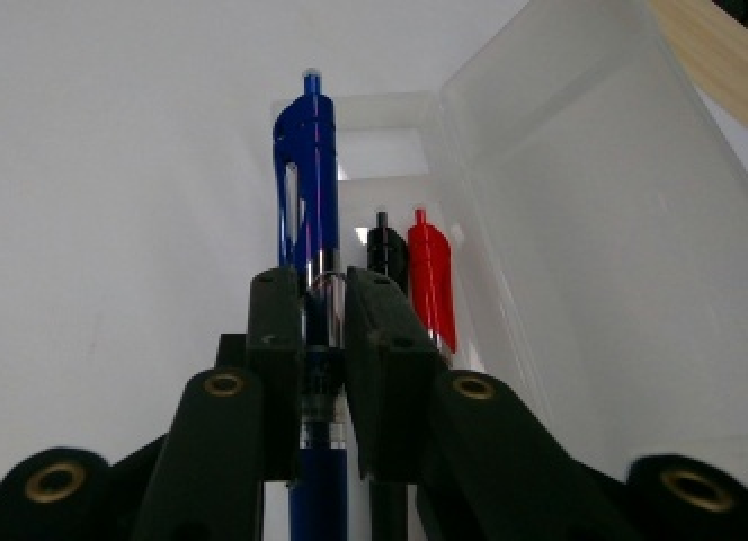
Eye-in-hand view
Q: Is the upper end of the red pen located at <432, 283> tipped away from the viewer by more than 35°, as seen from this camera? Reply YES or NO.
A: NO
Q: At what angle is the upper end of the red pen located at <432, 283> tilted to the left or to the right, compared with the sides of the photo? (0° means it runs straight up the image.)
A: to the left by 9°
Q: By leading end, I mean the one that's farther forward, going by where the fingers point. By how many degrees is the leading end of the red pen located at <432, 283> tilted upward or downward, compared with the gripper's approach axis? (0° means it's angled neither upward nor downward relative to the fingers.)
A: upward by 50°
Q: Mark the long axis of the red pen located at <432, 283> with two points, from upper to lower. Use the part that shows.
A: <420, 207> and <444, 360>
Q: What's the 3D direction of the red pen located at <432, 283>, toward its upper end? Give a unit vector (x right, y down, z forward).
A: x=-0.10, y=-0.93, z=0.36
